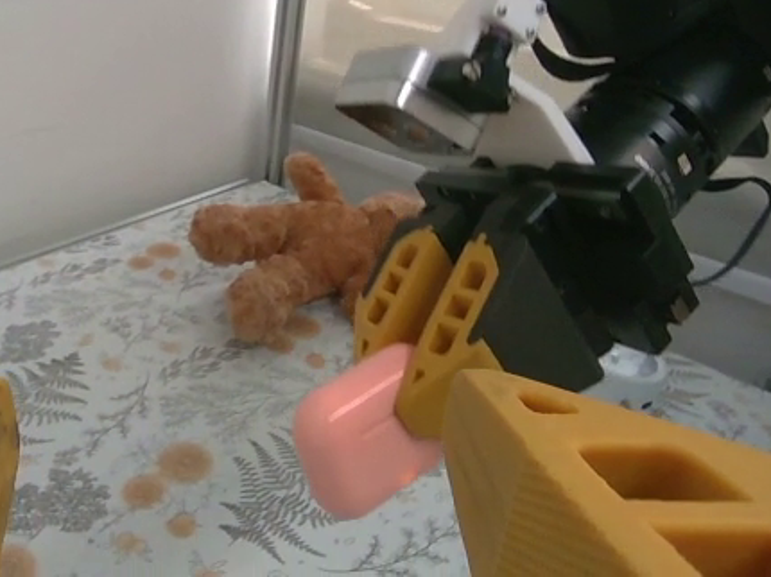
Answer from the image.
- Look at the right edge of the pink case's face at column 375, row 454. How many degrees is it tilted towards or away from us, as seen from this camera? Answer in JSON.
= {"direction": "away", "degrees": 38}
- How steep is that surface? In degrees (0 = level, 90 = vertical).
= 66 deg
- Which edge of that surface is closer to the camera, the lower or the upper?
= the upper edge
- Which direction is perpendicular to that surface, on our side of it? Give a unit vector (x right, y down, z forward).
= (0.61, 0.09, -0.79)
